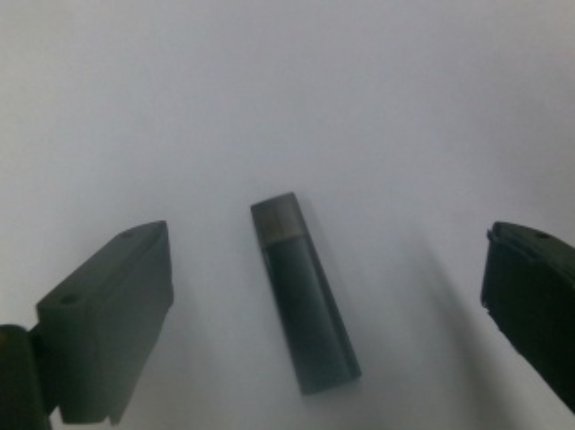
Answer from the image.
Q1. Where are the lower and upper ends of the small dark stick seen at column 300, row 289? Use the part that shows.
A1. column 333, row 387 and column 270, row 198

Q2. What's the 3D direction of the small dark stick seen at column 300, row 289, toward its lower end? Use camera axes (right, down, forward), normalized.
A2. x=0.31, y=0.90, z=-0.32

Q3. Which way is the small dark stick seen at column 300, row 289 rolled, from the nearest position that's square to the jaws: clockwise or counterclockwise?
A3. Counterclockwise

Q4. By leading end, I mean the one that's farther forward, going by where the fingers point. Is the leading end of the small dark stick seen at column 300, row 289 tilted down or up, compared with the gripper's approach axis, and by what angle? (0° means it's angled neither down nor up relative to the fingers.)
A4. Up by 53°

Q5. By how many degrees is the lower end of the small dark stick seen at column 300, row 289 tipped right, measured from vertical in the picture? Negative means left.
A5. 18

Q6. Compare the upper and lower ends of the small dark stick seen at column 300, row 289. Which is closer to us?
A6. Lower

